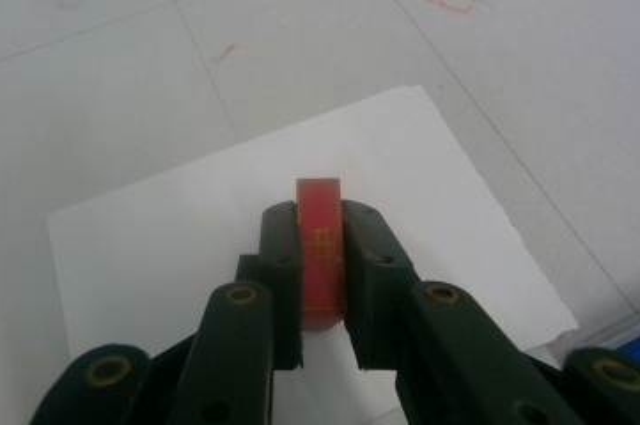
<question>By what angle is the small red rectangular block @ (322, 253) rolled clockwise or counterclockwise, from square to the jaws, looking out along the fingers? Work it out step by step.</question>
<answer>Ends: upper (317, 178); lower (327, 330)
Axis, lower to upper (right, down, forward): [-0.06, -0.92, 0.38]
Fingers: [-0.10, -0.31, 0.95]
Result: Counterclockwise by 2°.</answer>
